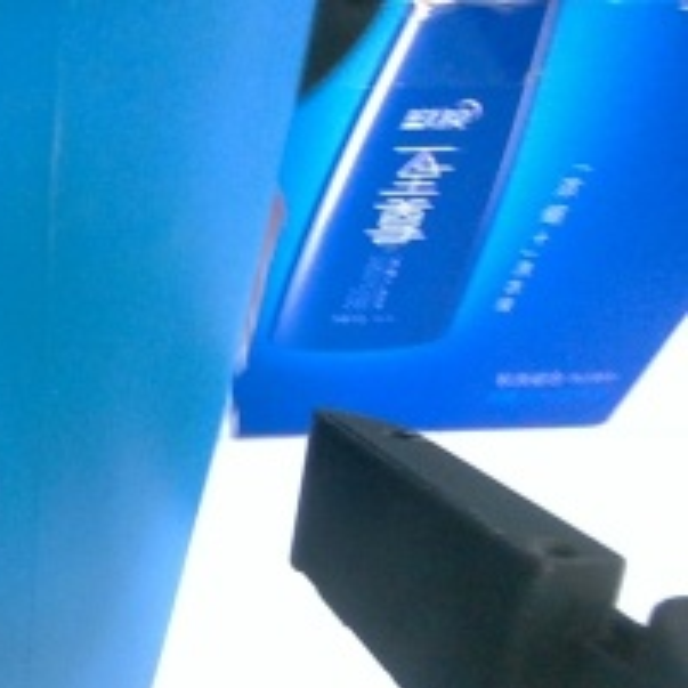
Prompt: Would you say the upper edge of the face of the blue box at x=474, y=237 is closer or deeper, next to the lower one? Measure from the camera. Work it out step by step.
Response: Normal (right, down, forward): (0.38, 0.58, -0.72)
Result: closer

